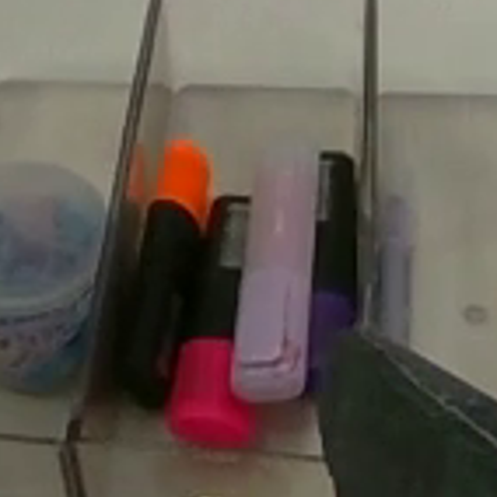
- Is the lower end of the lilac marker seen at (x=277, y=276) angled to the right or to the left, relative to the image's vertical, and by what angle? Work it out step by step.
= Ends: lower (x=265, y=403); upper (x=288, y=150)
Result: 5 deg left.
